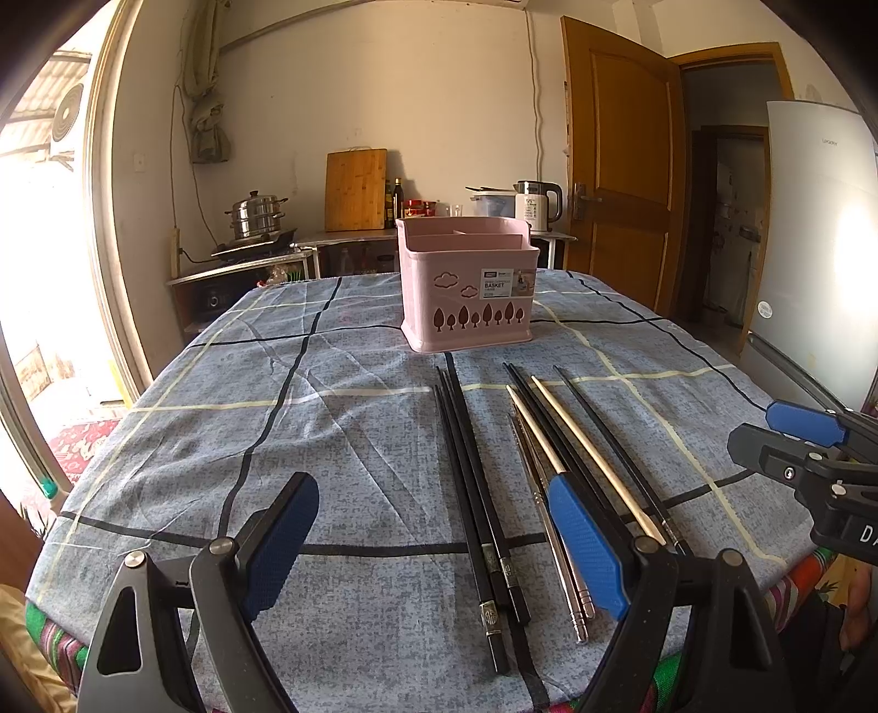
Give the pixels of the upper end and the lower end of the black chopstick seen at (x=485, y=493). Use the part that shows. (x=445, y=360) and (x=522, y=625)
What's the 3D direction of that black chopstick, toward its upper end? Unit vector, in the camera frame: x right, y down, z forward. (-0.12, -0.43, 0.89)
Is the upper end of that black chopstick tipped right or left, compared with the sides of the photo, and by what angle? 16 deg left.
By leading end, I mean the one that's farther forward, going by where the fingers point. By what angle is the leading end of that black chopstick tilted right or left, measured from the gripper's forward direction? 6 deg left.
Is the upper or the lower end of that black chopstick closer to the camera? The lower end.
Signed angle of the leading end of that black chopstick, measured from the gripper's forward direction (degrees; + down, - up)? -15
